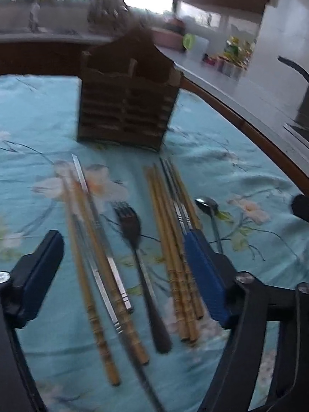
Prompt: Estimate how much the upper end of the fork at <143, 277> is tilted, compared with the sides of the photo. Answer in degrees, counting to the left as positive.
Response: 15

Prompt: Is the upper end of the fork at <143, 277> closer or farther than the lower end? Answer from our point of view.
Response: Farther.

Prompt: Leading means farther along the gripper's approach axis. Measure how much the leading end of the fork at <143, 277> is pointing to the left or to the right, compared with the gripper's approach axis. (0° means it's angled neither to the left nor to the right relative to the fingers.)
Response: 12 degrees to the left.

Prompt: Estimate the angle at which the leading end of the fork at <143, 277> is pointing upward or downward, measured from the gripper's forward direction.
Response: 26 degrees upward.

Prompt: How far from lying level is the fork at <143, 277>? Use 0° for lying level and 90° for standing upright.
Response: 0 degrees.

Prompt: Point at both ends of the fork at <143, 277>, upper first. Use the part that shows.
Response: <123, 200> and <164, 353>

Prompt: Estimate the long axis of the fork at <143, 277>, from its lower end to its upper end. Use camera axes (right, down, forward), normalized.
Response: x=-0.28, y=-0.74, z=0.61

